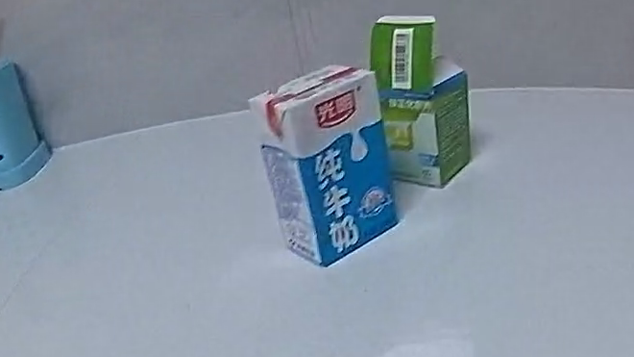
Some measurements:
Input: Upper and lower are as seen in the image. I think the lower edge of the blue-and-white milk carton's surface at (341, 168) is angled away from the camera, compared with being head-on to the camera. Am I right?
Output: yes
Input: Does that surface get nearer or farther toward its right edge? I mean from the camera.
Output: farther
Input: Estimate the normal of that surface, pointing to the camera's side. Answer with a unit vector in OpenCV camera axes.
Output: (0.57, 0.26, -0.78)
